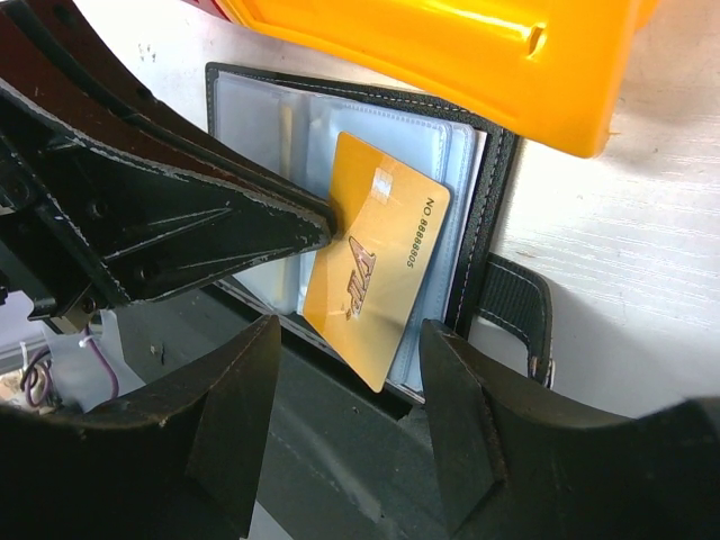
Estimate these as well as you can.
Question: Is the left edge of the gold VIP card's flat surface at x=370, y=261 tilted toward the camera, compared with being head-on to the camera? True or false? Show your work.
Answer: Normal (right, down, forward): (-0.73, 0.20, -0.66)
Result: False

